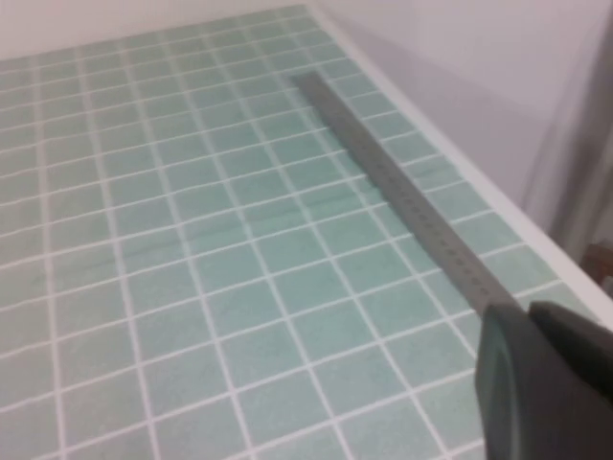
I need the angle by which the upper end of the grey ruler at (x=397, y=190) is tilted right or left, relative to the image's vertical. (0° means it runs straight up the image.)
40 degrees left
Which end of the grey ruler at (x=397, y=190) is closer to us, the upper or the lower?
lower
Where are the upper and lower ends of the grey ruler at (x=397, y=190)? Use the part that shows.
(x=298, y=69) and (x=499, y=313)
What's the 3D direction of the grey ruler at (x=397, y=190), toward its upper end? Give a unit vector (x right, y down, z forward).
x=-0.37, y=-0.62, z=0.69
